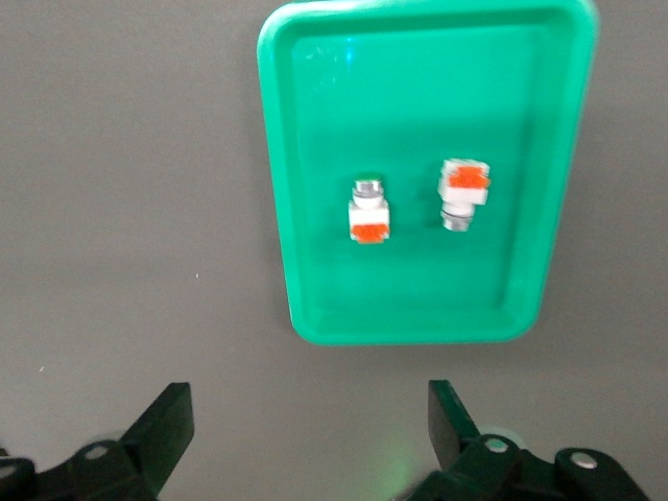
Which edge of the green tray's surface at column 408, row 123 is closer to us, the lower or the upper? the upper edge
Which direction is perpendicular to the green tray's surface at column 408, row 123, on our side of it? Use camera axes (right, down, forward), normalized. [-0.05, 0.45, -0.89]
